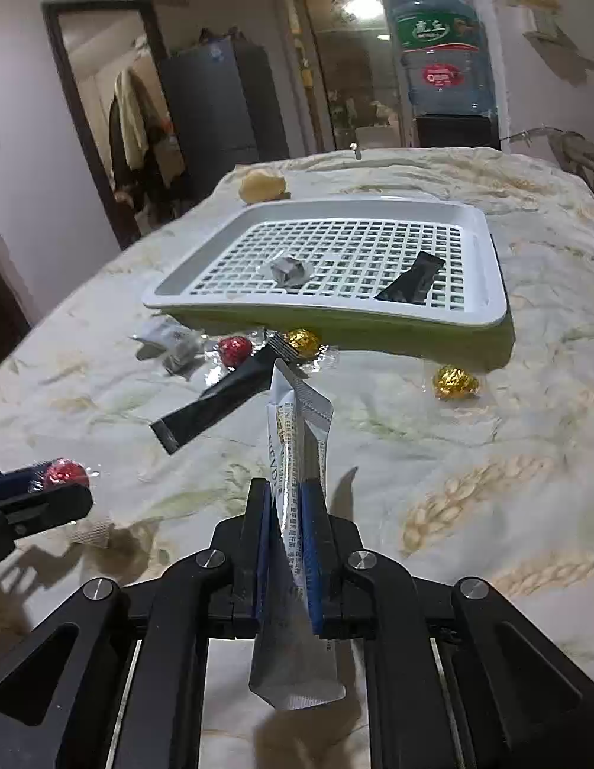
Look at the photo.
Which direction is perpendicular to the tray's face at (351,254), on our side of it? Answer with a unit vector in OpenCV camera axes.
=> [-0.18, -0.69, -0.70]
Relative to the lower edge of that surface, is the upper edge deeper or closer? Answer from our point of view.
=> deeper
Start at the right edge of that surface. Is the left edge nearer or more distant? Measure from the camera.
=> more distant
